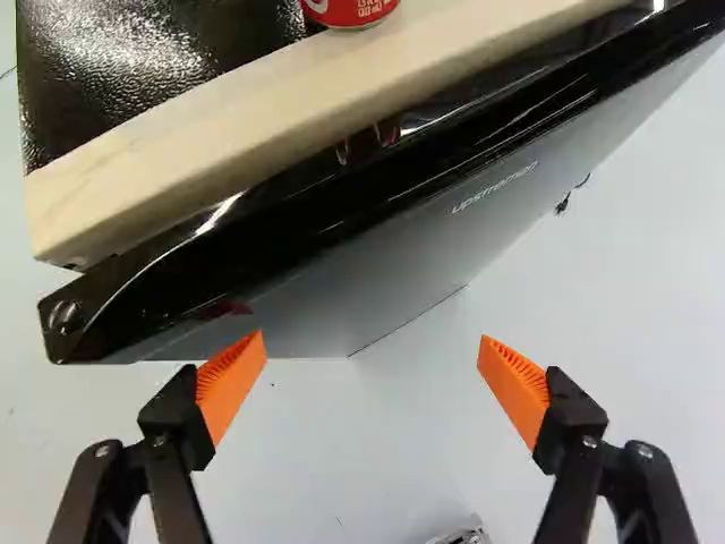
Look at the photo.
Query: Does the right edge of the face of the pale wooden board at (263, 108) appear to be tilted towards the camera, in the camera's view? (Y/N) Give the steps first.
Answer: Normal (right, down, forward): [-0.07, -0.28, -0.96]
Result: Y
